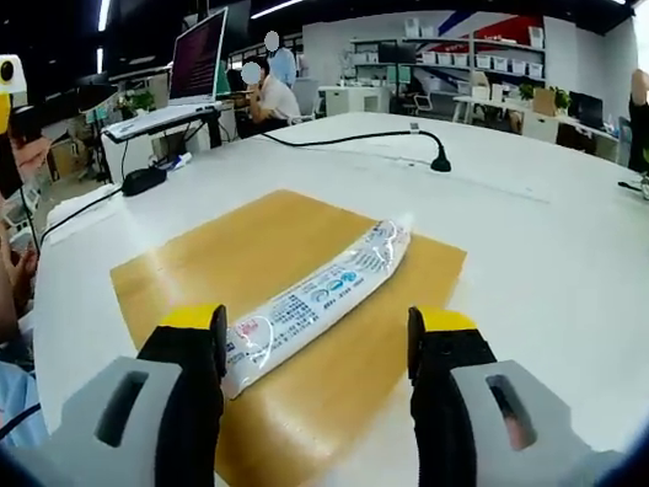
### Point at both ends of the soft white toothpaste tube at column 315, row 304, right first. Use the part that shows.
column 410, row 219 and column 211, row 376

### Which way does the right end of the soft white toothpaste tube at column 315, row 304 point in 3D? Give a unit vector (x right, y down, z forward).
[0.69, -0.48, 0.55]

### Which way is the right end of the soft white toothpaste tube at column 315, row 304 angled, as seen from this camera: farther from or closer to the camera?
Farther.

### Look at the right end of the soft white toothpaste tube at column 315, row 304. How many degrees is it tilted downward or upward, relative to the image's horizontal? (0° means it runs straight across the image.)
Up by 38 deg.

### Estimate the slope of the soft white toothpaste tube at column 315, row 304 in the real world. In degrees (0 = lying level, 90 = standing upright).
2 deg.

